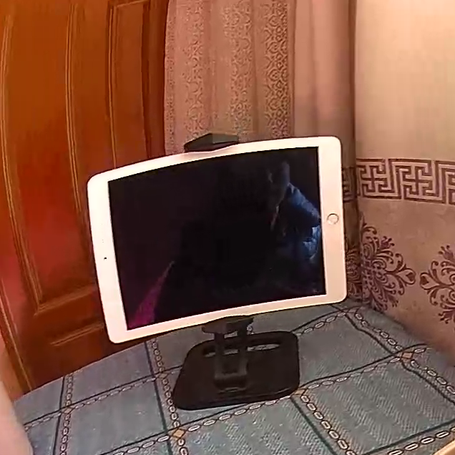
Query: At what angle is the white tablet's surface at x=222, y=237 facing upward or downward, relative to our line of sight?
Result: 1 degree down
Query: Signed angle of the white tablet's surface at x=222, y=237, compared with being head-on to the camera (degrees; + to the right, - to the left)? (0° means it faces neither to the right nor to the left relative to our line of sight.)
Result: -2
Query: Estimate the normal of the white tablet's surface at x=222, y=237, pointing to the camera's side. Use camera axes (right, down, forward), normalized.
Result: [-0.03, 0.00, -1.00]
